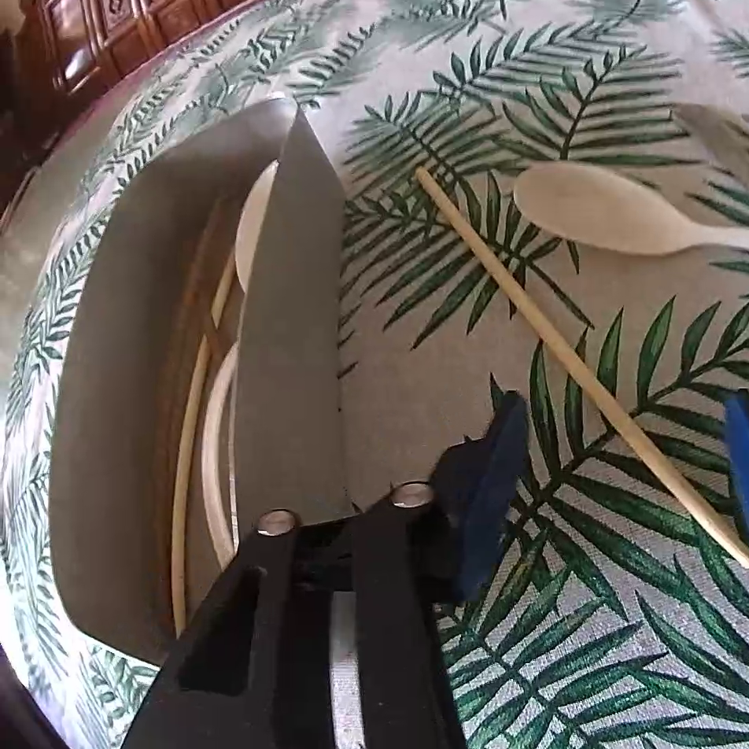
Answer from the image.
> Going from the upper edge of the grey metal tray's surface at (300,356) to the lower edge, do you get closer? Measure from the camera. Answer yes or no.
yes
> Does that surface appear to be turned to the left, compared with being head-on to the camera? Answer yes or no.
no
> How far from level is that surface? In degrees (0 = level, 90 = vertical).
89 degrees
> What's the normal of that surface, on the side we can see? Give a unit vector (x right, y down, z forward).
(0.90, -0.22, -0.38)
